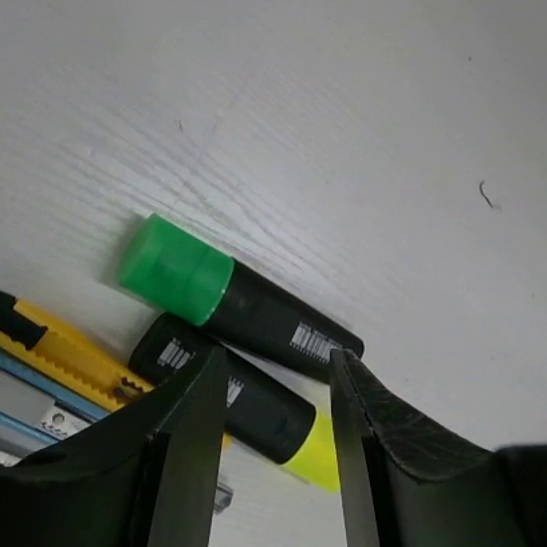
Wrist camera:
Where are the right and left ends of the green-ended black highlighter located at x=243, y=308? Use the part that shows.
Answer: x=355, y=366 and x=127, y=248
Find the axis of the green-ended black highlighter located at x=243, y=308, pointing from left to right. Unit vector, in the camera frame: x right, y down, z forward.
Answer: (0.74, 0.44, 0.50)
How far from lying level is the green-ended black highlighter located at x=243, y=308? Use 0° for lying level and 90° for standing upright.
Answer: 2°
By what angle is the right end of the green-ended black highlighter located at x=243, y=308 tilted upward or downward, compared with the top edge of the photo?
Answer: 27° down
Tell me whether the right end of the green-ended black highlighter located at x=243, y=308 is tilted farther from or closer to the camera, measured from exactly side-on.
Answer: farther
